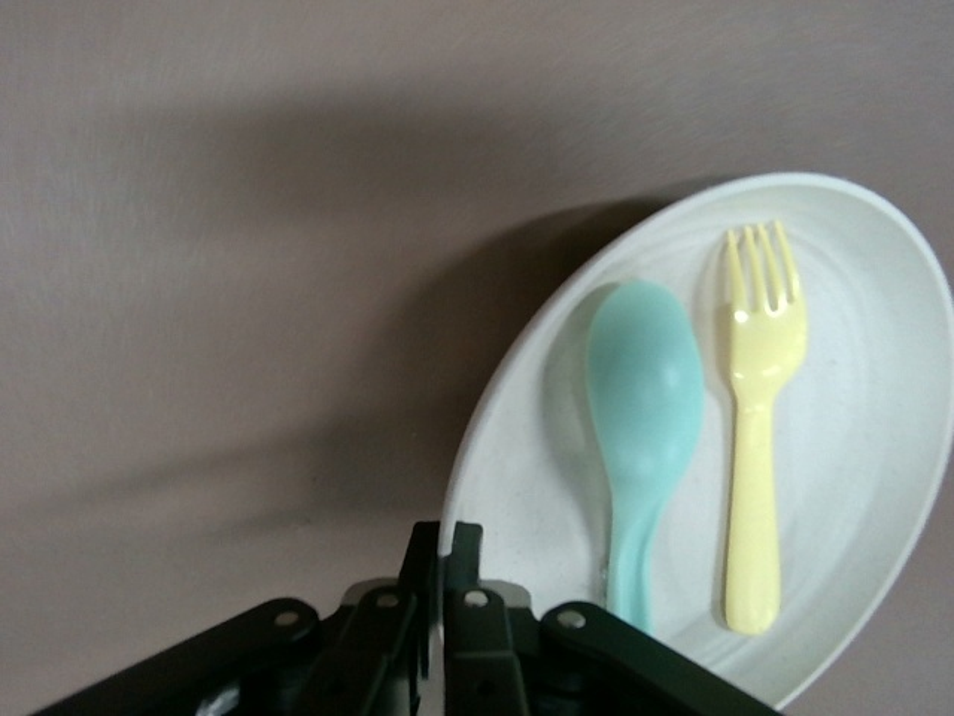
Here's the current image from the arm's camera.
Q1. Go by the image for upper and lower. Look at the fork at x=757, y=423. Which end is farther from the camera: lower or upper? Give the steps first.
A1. Ends: upper x=768, y=222; lower x=744, y=633
Axis, lower to upper (right, down, forward): (-0.12, -0.93, -0.34)
Result: The lower end.

